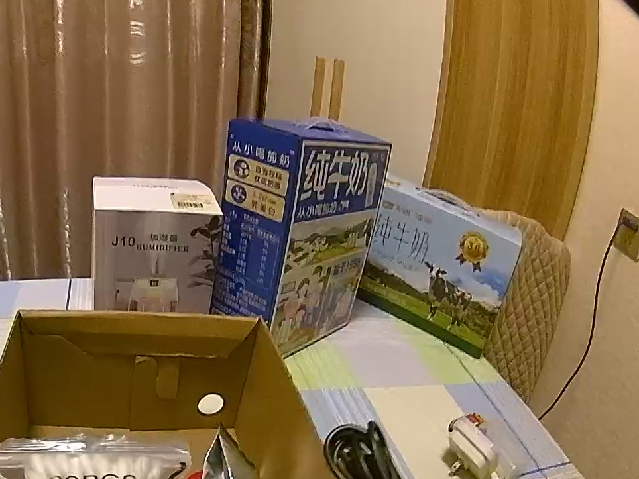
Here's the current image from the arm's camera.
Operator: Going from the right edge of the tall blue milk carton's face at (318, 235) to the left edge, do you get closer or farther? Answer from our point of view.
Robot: closer
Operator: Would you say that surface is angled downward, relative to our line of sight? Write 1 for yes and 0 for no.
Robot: 1
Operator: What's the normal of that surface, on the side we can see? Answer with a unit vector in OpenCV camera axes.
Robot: [0.82, 0.34, -0.46]
